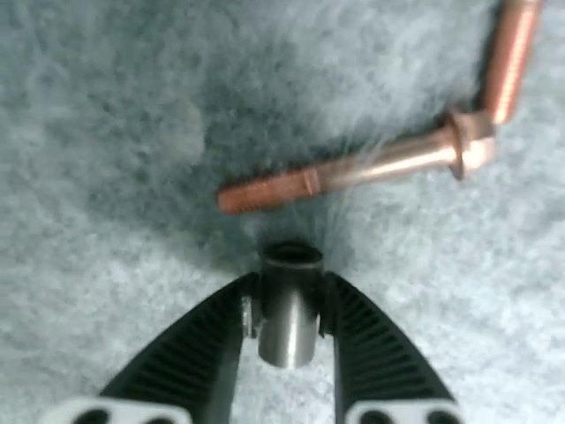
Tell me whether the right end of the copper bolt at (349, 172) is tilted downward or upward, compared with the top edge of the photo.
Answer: Up
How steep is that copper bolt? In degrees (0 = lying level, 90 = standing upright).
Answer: 1 deg
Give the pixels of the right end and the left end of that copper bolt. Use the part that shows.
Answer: (495, 136) and (218, 204)
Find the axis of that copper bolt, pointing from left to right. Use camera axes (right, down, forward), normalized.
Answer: x=0.96, y=-0.23, z=-0.14
